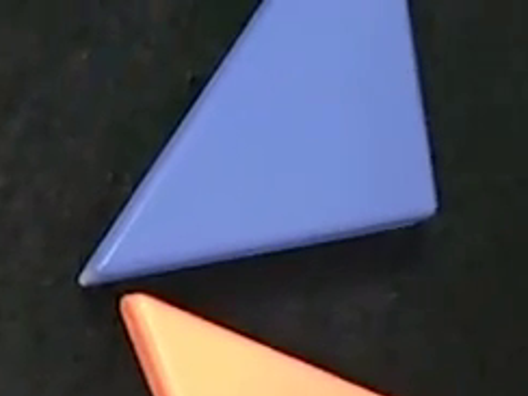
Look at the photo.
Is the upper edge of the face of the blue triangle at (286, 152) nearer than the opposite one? no
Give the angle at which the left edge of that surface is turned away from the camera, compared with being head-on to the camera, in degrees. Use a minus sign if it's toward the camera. -21
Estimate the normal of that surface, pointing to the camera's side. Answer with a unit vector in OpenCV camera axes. [0.33, -0.21, -0.92]
